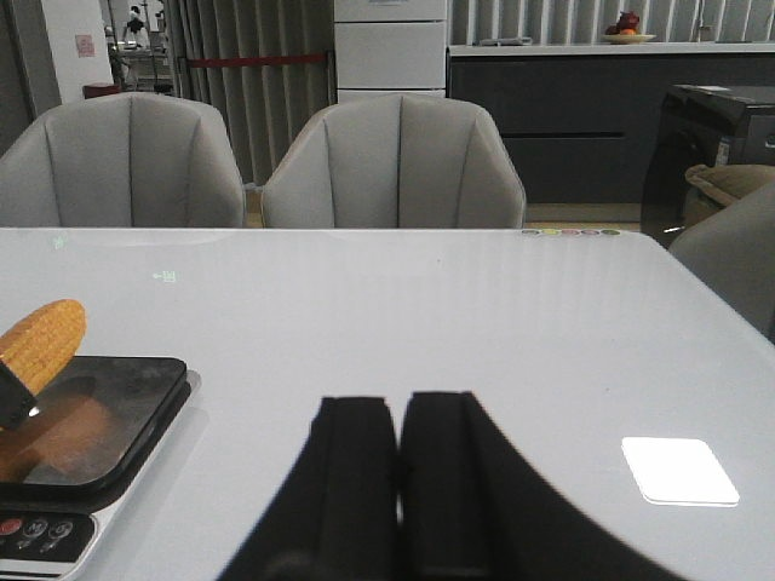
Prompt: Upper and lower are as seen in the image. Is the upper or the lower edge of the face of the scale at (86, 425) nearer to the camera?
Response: lower

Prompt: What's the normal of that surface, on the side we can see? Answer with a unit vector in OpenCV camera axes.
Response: [-0.02, -0.91, -0.41]

